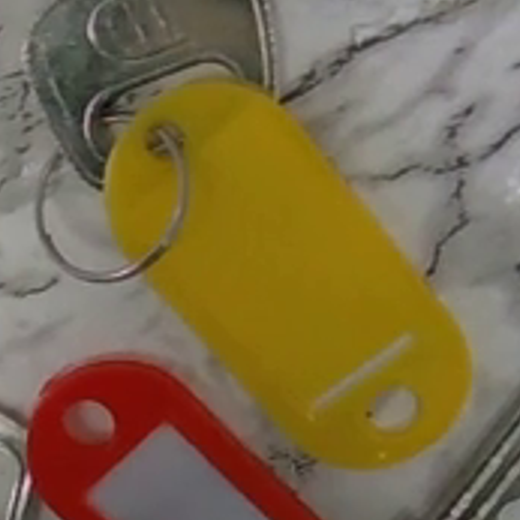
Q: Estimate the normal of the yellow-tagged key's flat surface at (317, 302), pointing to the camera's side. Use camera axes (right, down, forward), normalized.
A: [-0.02, 0.30, -0.95]
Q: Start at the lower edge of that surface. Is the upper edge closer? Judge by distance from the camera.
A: Yes
